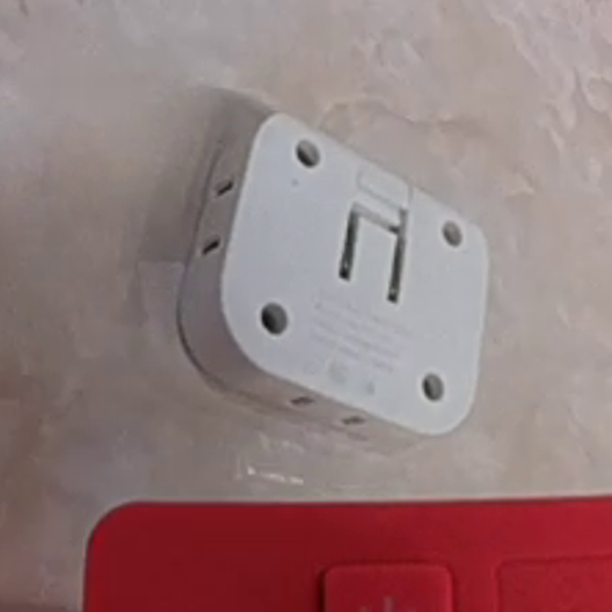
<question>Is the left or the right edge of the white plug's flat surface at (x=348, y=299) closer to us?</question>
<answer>Left.</answer>
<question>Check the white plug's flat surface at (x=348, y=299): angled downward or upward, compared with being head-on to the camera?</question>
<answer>Up.</answer>
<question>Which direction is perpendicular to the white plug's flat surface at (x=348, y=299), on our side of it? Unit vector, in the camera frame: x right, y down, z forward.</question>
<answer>x=0.59, y=-0.23, z=-0.78</answer>
